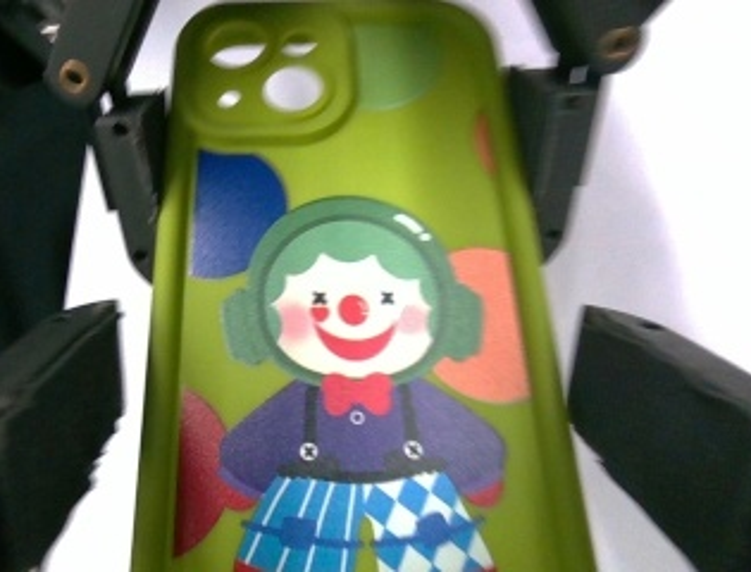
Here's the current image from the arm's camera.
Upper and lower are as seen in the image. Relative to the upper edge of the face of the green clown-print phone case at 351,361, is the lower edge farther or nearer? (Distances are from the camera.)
nearer
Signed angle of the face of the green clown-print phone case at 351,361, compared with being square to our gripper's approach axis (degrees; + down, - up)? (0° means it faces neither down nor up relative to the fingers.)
-39
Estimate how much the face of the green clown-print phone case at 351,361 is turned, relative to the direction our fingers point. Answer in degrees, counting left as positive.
3
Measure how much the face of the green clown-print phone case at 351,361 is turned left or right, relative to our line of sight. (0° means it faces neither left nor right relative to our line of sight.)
right by 5 degrees
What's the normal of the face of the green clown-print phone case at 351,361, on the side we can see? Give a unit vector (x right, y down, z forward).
[0.12, -0.36, -0.93]
